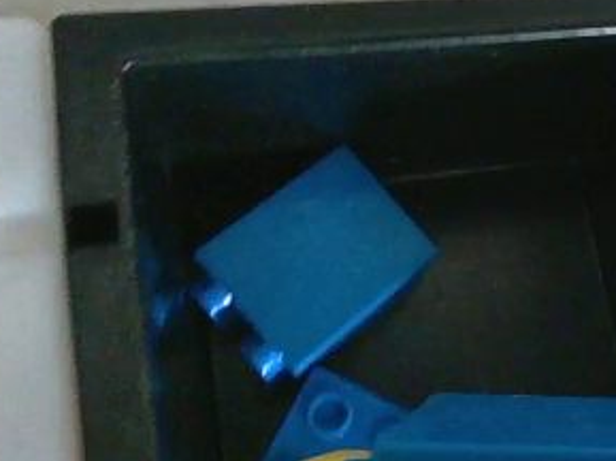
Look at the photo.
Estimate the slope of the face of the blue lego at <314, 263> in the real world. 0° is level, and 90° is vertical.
2°
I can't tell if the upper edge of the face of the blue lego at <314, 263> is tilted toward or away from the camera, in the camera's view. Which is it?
Away from the camera
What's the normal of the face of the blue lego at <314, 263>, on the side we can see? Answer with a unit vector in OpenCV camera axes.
x=0.01, y=-0.22, z=-0.98
